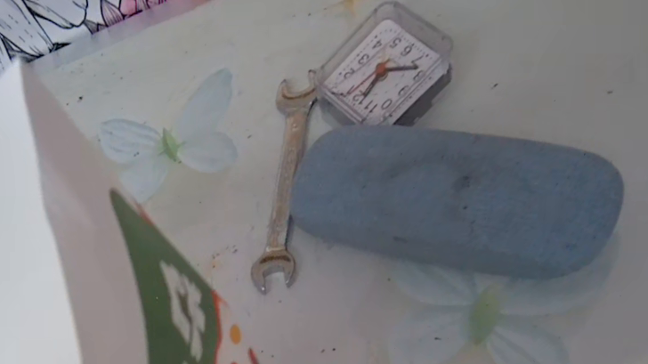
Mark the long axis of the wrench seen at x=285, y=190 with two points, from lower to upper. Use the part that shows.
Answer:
x=269, y=293 and x=302, y=72
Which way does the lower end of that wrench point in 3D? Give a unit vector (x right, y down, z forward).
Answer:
(-0.06, 0.77, -0.63)
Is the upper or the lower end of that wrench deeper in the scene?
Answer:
The upper end
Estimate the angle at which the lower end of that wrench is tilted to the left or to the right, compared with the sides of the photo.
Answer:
9° to the left
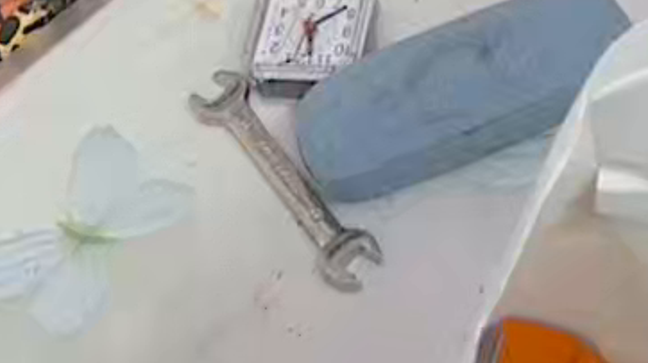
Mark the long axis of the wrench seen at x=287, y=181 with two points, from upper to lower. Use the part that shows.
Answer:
x=210, y=79 and x=365, y=282
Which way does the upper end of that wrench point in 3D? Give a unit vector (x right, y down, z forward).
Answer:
(-0.49, -0.57, 0.66)
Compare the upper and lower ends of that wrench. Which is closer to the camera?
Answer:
The lower end
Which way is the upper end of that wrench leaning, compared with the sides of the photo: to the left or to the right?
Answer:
To the left
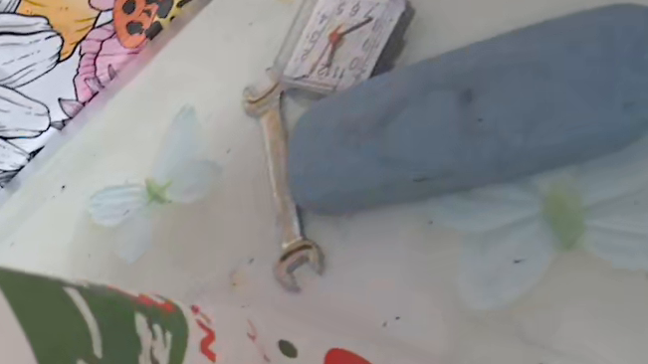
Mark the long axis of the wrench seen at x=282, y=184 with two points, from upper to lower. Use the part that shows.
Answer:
x=260, y=75 and x=303, y=289
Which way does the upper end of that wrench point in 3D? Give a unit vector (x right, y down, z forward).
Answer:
(-0.21, -0.76, 0.61)
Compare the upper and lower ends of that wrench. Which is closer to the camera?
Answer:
The lower end
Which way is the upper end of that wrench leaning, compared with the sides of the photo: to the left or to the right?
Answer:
To the left
